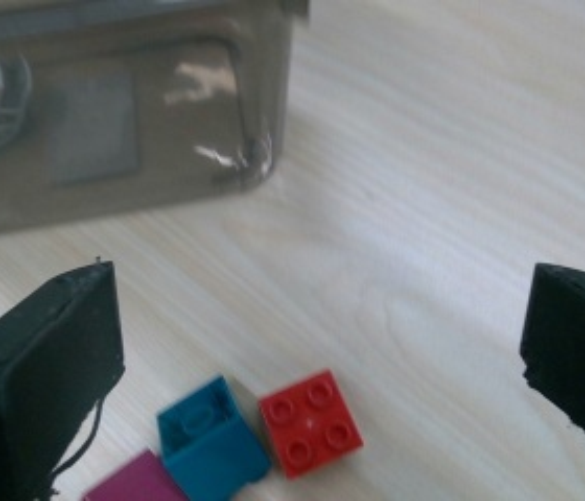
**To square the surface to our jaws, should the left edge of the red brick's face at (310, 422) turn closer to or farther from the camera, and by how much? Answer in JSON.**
{"turn": "farther", "degrees": 1}

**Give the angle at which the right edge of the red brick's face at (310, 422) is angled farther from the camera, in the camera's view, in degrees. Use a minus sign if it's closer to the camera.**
5

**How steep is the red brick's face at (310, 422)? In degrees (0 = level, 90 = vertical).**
3 degrees

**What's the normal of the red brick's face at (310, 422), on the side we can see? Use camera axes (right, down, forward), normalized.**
(0.05, -0.39, -0.92)

